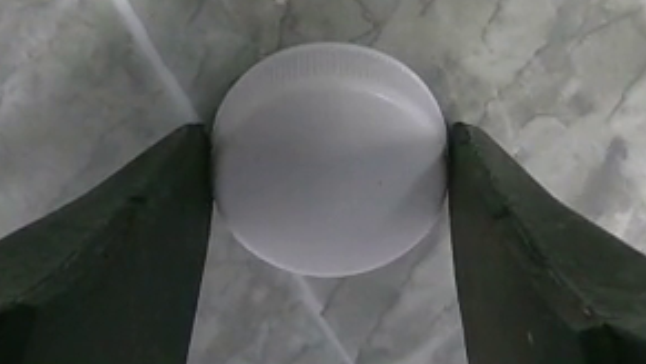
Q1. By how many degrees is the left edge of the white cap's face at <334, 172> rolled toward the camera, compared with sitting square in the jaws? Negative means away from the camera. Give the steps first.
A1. Normal (right, down, forward): (0.00, 0.56, -0.83)
Line between the fingertips: (1.00, 0.01, -0.05)
Result: 3

